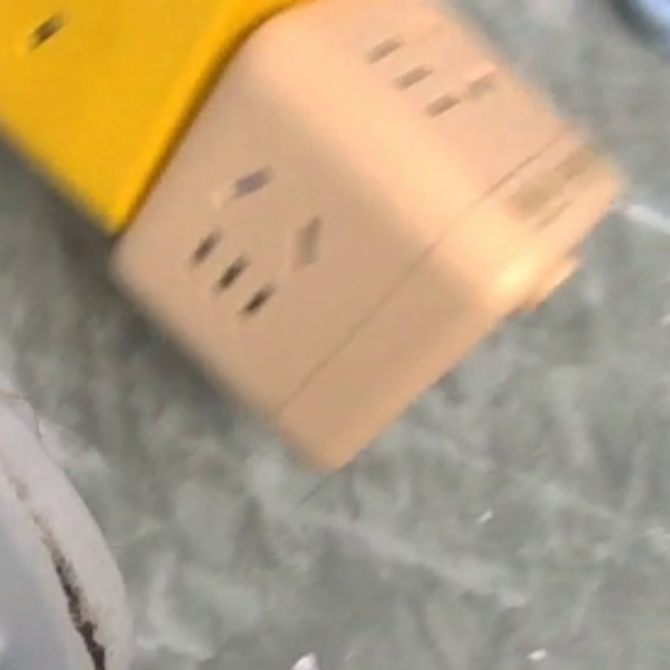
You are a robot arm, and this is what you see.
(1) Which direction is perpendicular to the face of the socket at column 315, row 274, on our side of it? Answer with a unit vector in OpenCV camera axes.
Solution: x=-0.32, y=0.26, z=-0.91
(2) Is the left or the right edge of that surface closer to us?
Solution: Right.
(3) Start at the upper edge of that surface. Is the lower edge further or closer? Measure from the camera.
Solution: Further.
